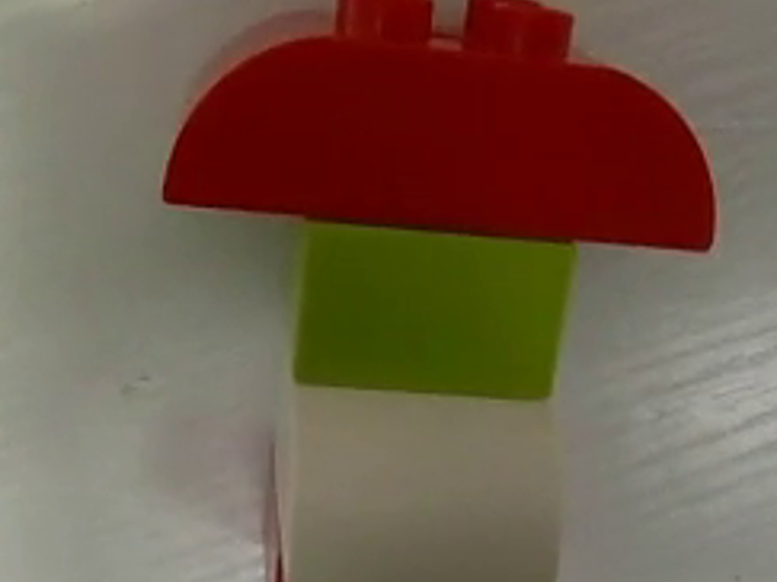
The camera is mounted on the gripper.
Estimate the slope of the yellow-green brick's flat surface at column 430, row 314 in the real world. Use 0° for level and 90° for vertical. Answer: 2 degrees.
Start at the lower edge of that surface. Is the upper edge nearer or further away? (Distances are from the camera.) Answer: Nearer.
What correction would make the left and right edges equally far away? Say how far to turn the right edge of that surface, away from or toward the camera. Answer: Turn it 8 degrees toward the camera.
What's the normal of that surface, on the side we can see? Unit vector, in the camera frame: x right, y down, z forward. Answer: [0.11, 0.25, -0.96]
